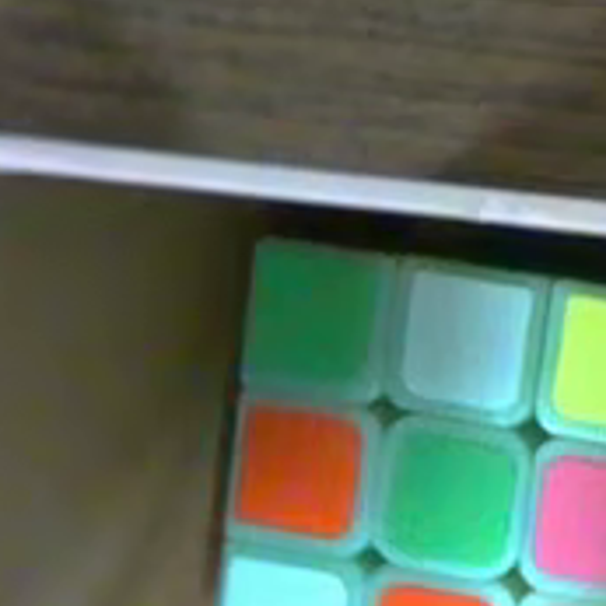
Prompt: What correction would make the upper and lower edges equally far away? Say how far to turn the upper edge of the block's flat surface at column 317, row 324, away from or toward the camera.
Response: turn it 3° away from the camera

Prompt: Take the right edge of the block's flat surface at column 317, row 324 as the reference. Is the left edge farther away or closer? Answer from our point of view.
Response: farther away

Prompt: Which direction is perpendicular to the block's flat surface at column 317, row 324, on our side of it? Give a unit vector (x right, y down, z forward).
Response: [-0.54, 0.03, -0.84]

